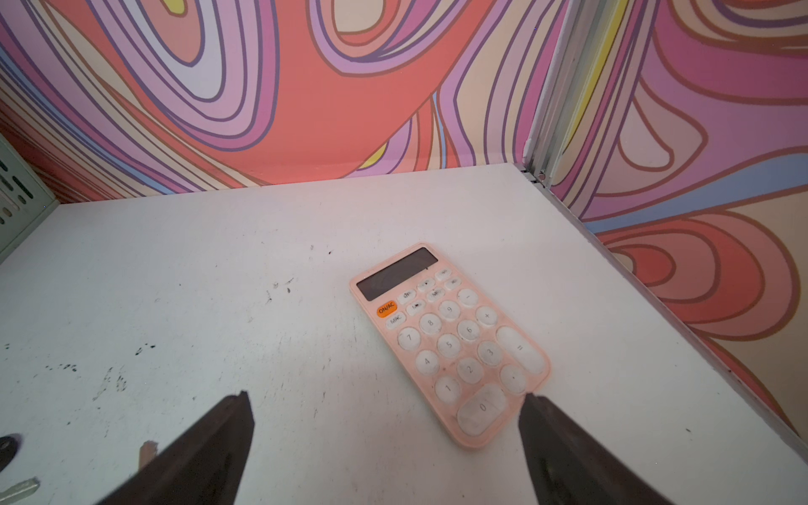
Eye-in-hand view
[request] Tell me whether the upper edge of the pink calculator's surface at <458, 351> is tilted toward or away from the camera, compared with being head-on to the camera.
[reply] away
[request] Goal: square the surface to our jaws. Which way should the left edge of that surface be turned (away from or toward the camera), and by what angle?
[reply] turn it 1 degree away from the camera
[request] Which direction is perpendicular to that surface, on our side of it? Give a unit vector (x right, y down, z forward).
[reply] [0.06, -0.72, -0.70]
